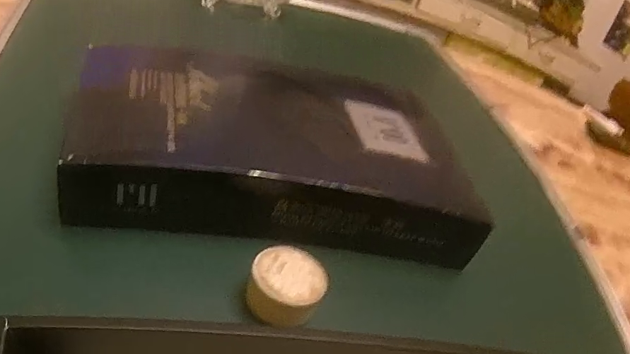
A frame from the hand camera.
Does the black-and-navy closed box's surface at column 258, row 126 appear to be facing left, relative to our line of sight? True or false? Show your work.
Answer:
Normal (right, down, forward): (0.31, -0.77, -0.56)
Result: false
